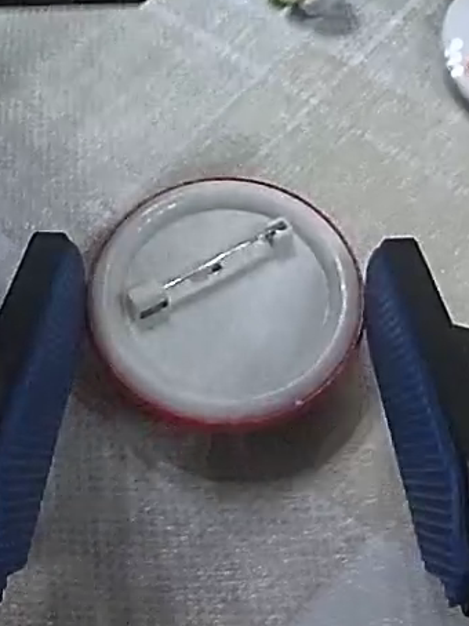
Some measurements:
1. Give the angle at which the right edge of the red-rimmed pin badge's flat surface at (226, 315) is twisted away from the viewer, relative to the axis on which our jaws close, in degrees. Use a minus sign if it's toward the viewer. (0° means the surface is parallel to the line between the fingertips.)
-1
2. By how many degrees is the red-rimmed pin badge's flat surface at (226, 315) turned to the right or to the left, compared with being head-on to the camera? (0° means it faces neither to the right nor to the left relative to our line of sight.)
to the left by 1°
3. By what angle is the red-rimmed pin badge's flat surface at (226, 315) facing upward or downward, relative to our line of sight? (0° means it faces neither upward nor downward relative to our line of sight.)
upward by 18°
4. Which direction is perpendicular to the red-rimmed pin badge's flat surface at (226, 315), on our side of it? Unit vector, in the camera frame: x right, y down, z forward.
(0.00, -0.30, -0.95)
